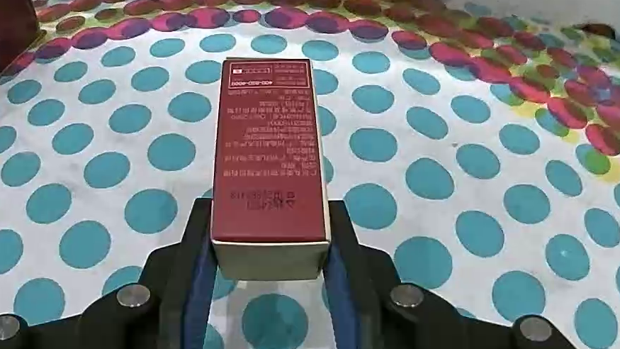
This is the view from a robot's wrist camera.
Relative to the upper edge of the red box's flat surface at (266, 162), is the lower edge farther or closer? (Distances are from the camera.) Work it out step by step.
Normal (right, down, forward): x=0.07, y=-0.48, z=-0.87
Result: Closer
